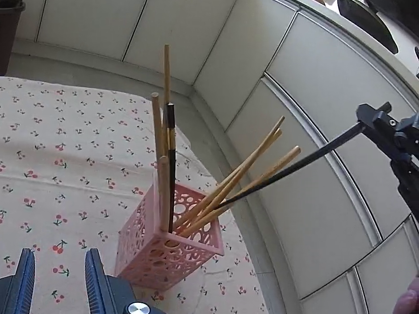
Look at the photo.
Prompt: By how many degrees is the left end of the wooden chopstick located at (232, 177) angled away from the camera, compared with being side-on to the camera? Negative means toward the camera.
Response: -7

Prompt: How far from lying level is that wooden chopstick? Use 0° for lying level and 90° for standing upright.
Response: 57°.

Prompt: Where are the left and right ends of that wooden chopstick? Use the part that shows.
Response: (173, 229) and (286, 120)

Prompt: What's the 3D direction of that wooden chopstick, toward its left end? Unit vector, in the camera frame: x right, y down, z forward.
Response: x=-0.74, y=0.67, z=-0.09

